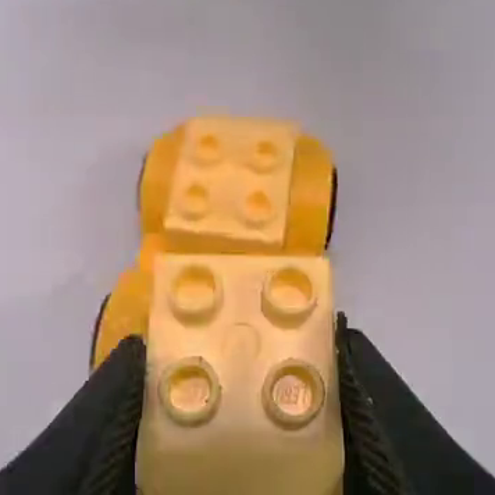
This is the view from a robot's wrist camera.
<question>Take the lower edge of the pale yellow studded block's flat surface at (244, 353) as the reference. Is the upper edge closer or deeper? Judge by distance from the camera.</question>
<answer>deeper</answer>
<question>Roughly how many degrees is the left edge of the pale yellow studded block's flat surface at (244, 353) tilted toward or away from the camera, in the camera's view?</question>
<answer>0°</answer>
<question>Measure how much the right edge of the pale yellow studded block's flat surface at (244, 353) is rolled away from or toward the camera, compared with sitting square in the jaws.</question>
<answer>0°</answer>
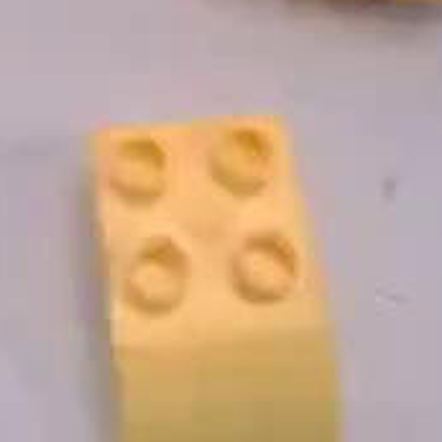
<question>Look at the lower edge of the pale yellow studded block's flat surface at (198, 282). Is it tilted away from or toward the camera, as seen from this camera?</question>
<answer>toward</answer>
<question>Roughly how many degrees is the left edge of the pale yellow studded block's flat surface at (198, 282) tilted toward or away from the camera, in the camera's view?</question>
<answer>toward by 6°</answer>
